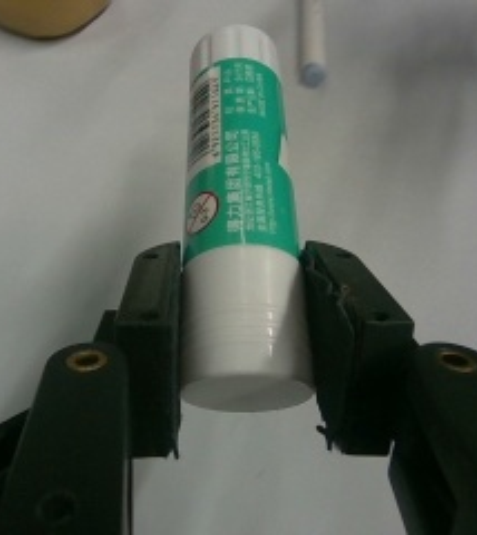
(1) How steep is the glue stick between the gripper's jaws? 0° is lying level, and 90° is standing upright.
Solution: 1°
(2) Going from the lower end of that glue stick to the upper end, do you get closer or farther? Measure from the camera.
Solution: Farther
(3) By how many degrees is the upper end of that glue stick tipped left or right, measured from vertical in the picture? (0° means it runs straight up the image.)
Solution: Left by 2°
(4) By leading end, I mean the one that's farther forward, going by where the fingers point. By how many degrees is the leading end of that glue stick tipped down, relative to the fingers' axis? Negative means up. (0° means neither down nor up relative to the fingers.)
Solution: -43
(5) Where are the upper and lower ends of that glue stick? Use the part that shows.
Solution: (x=234, y=26) and (x=246, y=411)
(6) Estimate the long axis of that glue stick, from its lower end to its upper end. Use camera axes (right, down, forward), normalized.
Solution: (-0.02, -0.87, 0.50)
